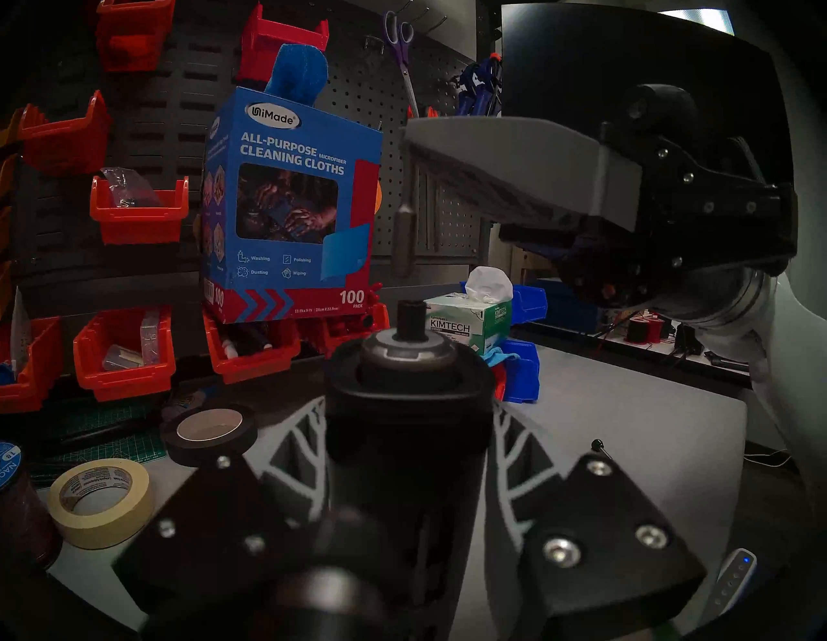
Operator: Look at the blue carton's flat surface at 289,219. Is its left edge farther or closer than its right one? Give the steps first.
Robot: Normal (right, down, forward): x=0.68, y=0.25, z=-0.69
Result: closer
